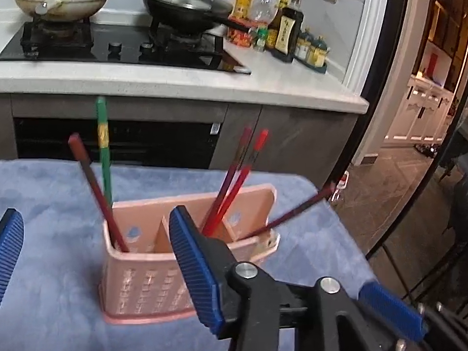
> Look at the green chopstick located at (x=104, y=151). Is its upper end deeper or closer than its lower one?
Closer.
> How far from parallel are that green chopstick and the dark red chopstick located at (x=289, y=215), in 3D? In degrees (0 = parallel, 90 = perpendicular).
46 deg.
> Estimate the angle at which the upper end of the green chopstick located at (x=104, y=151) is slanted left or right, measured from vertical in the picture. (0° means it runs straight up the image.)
Left by 4 deg.
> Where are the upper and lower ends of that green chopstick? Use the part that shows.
(x=100, y=96) and (x=108, y=206)
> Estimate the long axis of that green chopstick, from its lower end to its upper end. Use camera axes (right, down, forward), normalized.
(0.06, -0.93, -0.37)
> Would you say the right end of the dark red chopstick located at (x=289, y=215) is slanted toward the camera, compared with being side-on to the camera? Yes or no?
Yes.
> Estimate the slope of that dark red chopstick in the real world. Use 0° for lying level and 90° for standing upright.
62 deg.
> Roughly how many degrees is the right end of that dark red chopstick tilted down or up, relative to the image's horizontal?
Up by 30 deg.
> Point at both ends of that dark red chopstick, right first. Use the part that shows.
(x=336, y=185) and (x=240, y=241)
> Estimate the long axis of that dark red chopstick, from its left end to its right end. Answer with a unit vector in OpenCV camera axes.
(0.68, -0.48, -0.55)
